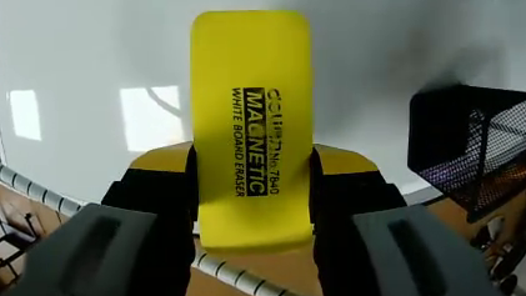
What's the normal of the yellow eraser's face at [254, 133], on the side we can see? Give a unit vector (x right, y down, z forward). (0.07, 0.22, -0.97)
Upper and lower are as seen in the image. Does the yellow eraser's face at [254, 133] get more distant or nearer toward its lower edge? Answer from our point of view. More distant
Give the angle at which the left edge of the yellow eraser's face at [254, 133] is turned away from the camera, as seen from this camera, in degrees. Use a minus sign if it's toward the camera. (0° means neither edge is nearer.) -2
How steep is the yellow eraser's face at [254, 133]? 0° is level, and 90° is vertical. 8 degrees
